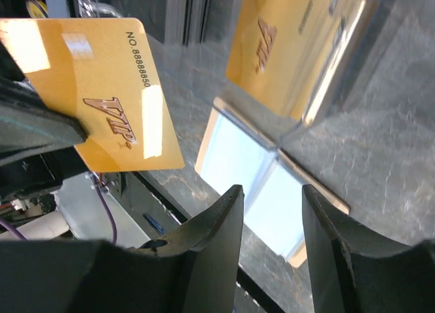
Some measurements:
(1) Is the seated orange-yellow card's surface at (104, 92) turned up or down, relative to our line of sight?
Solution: Down.
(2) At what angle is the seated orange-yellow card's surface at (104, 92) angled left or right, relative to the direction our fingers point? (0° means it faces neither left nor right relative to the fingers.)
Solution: Right by 5°.
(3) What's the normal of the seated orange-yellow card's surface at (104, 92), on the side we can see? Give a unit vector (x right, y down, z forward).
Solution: x=-0.07, y=0.68, z=-0.73
